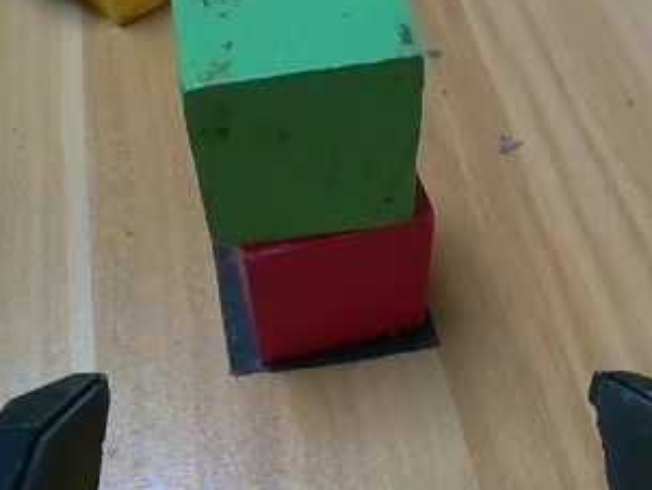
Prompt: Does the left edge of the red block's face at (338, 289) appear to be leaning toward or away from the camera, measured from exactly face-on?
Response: toward the camera

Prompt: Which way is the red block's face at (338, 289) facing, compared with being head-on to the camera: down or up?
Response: down

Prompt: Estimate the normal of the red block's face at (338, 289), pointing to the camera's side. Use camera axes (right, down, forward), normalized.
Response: [0.24, 0.72, -0.65]

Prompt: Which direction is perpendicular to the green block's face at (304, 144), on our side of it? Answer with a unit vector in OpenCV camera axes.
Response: [0.17, 0.73, -0.66]

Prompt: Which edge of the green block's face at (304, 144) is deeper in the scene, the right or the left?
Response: the right edge

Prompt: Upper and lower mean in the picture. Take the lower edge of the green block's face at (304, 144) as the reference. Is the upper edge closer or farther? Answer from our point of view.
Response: closer

